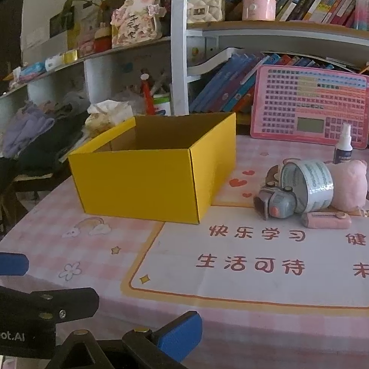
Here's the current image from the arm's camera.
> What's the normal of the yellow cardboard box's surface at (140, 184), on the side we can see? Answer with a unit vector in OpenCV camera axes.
x=-0.38, y=0.48, z=-0.79
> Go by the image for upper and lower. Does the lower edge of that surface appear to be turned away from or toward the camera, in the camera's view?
away
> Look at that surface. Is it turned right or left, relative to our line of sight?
left
